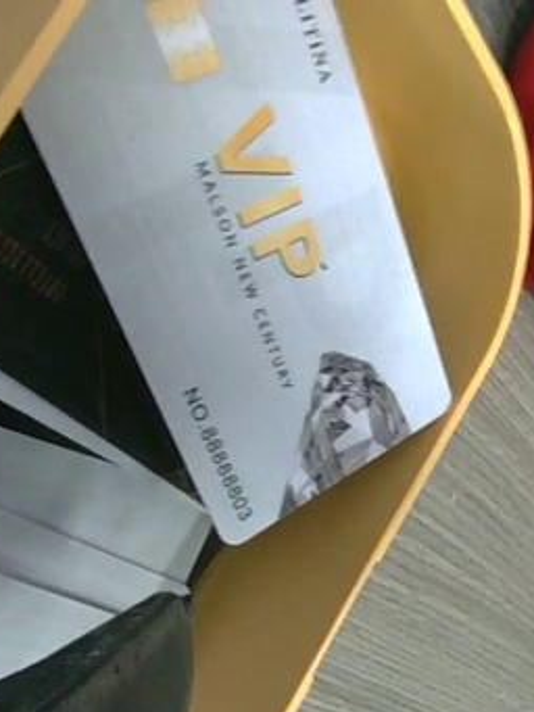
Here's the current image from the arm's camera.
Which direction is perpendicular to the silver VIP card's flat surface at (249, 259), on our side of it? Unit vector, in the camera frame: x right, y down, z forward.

x=0.49, y=0.09, z=-0.87

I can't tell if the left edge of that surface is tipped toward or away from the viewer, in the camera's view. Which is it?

toward

